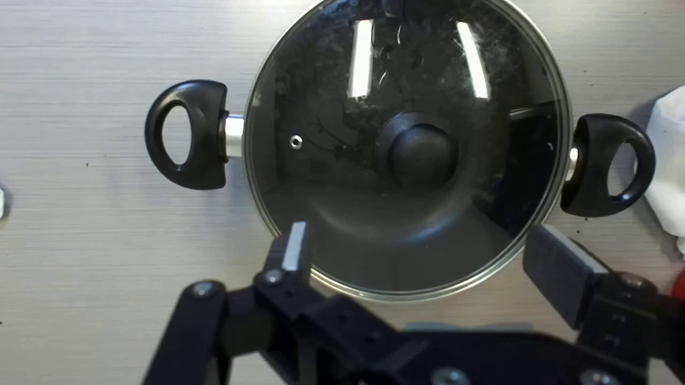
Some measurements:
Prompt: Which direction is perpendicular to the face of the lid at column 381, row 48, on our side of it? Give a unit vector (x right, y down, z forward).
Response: x=-0.05, y=0.26, z=-0.96

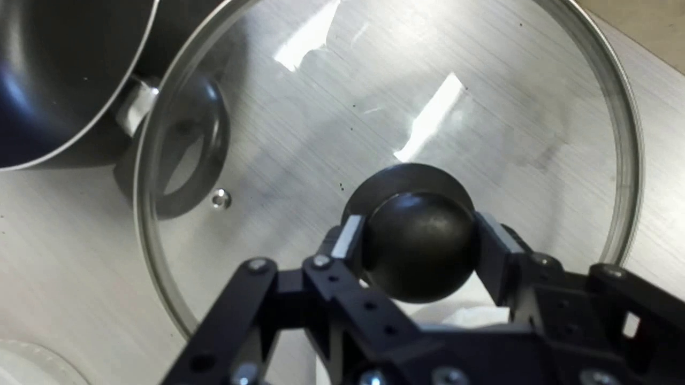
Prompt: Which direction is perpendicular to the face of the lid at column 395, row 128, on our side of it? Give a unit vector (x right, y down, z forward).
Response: x=-0.24, y=0.06, z=-0.97

